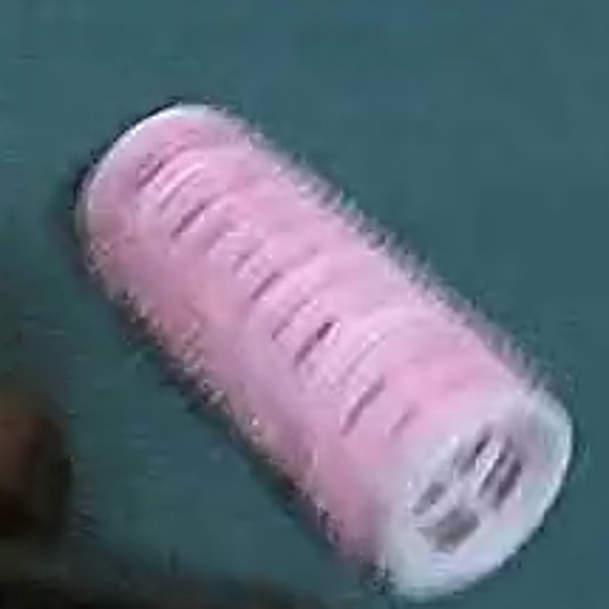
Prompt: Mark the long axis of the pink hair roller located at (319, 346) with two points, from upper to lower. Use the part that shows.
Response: (116, 143) and (518, 552)

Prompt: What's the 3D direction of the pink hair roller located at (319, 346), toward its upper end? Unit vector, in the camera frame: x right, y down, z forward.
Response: [-0.56, -0.55, 0.62]

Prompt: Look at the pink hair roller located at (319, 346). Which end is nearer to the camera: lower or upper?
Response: Lower.

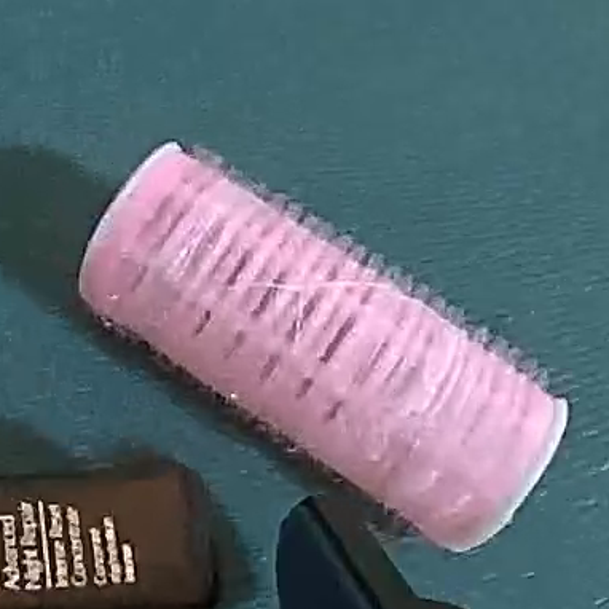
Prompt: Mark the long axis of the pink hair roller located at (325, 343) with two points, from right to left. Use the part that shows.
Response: (530, 494) and (113, 196)

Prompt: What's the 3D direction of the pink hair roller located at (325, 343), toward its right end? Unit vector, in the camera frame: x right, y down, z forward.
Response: [0.82, 0.57, 0.02]

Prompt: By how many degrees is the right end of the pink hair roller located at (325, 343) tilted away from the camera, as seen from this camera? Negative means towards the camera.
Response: 4

